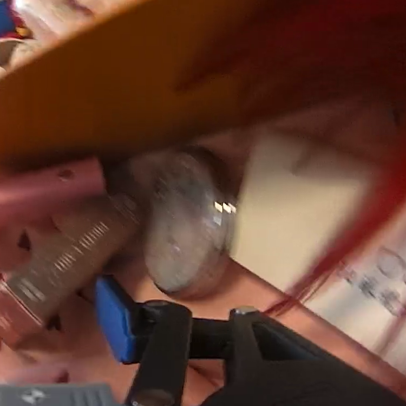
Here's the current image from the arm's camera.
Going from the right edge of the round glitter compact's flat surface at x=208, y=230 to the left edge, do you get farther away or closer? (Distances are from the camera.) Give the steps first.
Normal (right, down, forward): [-0.62, 0.00, -0.78]
Result: farther away
